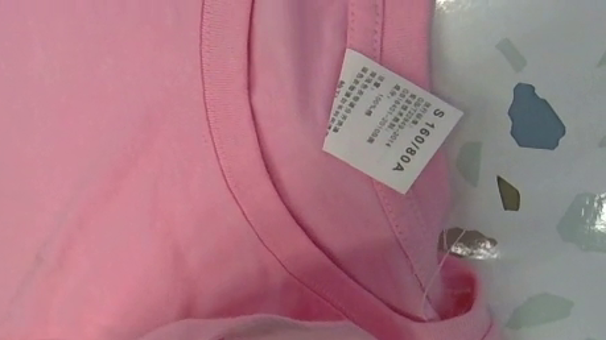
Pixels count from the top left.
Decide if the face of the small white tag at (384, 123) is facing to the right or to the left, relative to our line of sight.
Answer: left
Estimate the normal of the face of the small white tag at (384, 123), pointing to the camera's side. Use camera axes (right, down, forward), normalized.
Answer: [-0.32, 0.20, -0.92]
